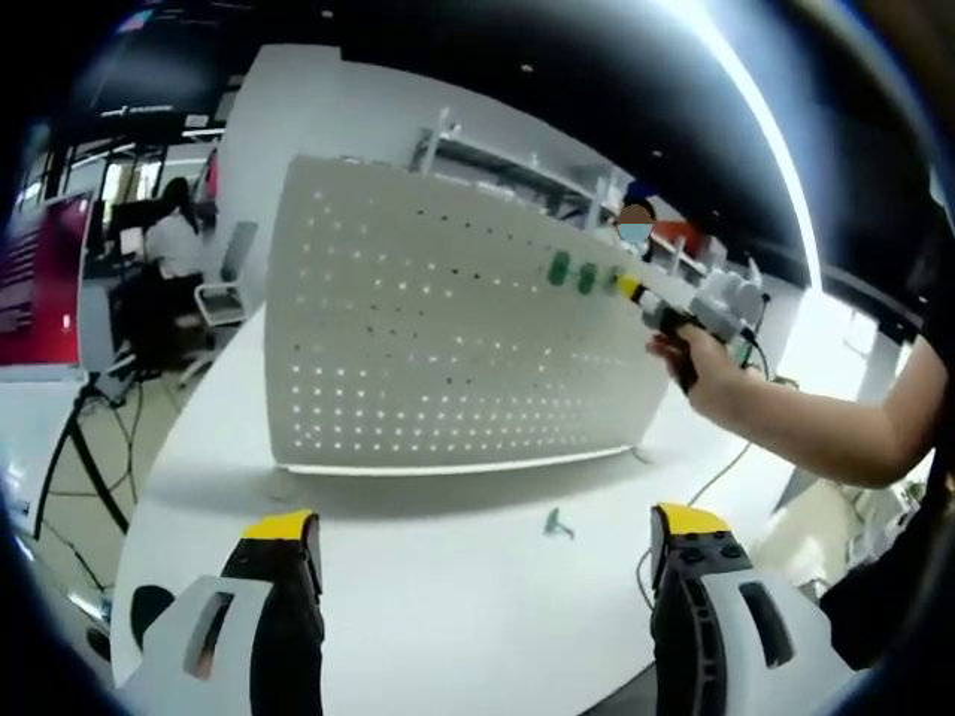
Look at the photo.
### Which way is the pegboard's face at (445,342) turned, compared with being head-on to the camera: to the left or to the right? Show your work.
Normal (right, down, forward): [0.37, 0.42, -0.83]
Result: Right

